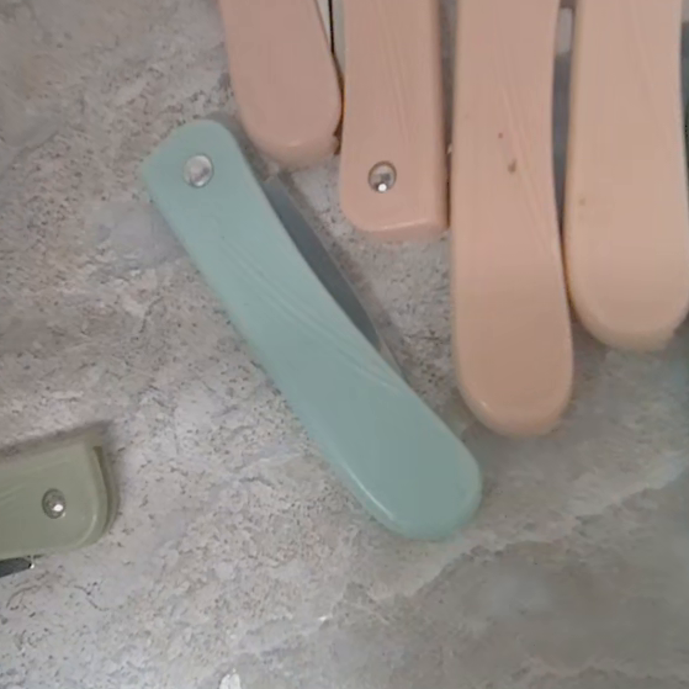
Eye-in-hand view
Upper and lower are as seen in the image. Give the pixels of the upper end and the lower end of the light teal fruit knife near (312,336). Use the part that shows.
(167,138) and (455,532)

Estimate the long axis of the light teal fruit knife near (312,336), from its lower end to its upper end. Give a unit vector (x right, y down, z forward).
(-0.60, -0.75, 0.28)

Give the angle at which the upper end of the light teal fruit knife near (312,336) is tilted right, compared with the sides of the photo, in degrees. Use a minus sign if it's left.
-36

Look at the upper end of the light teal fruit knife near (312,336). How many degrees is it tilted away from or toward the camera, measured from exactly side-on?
19 deg away from the camera.

